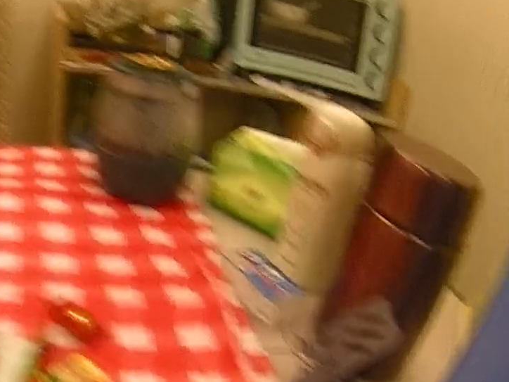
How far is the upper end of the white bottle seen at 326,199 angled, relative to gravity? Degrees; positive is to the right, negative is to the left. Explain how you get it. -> Ends: upper 347,107; lower 298,289
Axis, lower to upper (right, down, forward): x=0.23, y=-0.91, z=-0.35
Up: x=0.26, y=-0.89, z=-0.37
Result: -2
